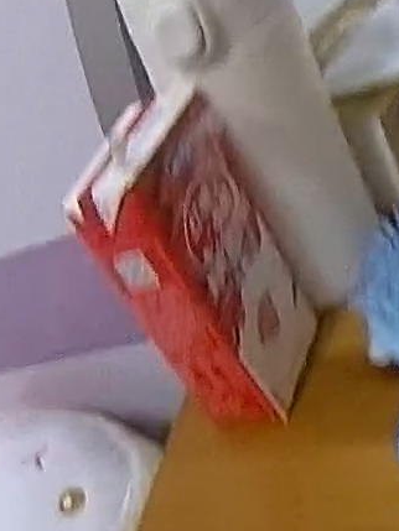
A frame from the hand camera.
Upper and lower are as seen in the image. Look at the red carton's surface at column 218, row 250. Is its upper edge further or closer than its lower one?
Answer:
Further.
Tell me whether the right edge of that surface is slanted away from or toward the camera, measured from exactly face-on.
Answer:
Away.
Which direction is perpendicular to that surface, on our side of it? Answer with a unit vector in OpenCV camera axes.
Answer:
x=0.78, y=-0.10, z=-0.62
